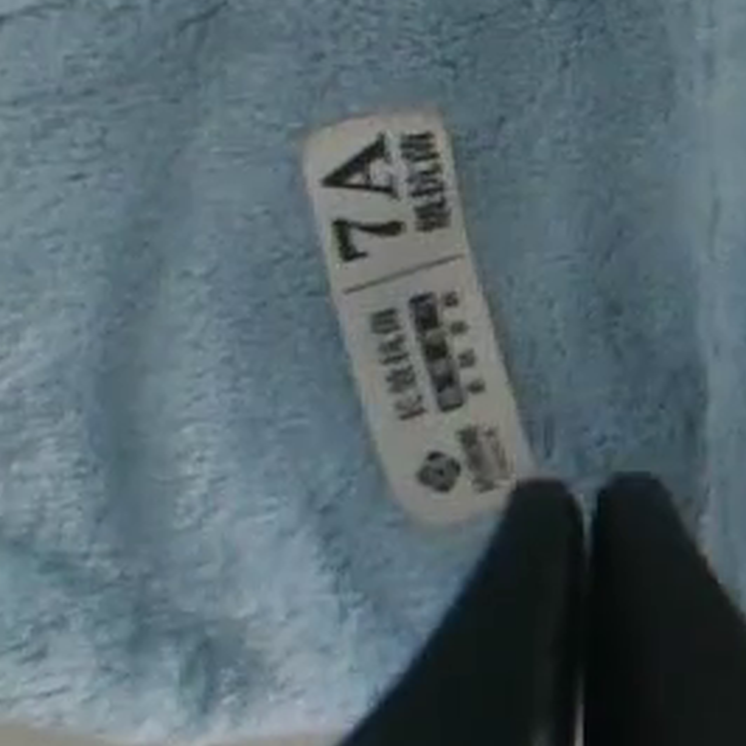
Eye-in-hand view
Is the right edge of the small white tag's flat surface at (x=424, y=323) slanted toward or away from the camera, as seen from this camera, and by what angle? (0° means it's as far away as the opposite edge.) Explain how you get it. Normal (right, down, forward): x=-0.03, y=0.13, z=-0.99
Result: 0°
